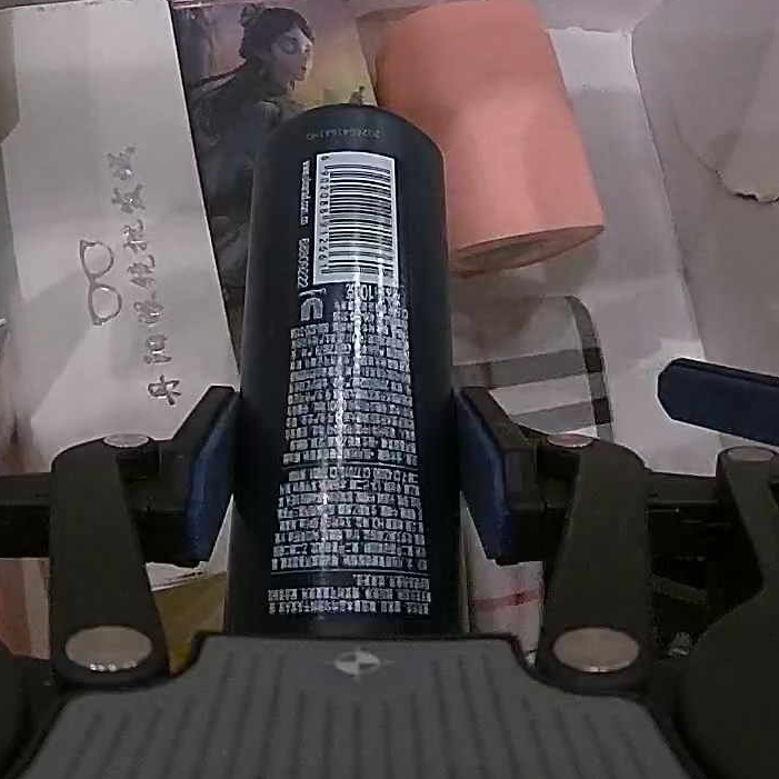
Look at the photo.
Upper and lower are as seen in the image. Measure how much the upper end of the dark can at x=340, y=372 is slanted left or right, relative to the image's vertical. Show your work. Ends: upper x=347, y=104; lower x=334, y=639
Result: 1 deg right
